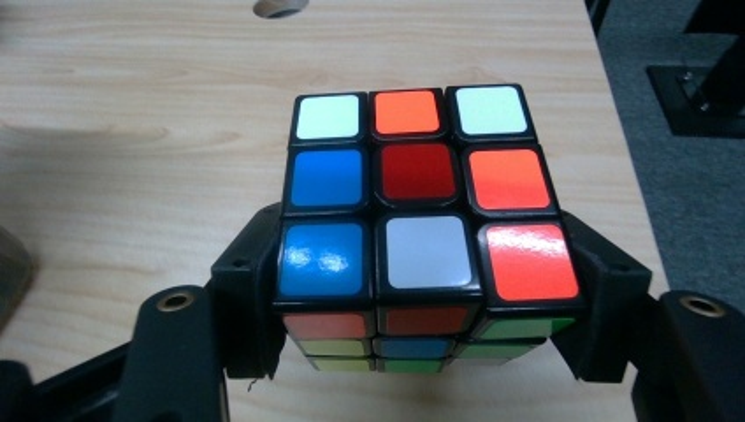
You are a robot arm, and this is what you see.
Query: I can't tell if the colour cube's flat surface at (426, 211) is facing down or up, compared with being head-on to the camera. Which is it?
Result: up
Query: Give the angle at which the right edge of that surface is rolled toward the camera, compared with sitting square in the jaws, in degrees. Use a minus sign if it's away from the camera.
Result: 3
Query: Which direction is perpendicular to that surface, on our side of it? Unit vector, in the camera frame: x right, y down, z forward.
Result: [-0.05, -0.44, -0.90]
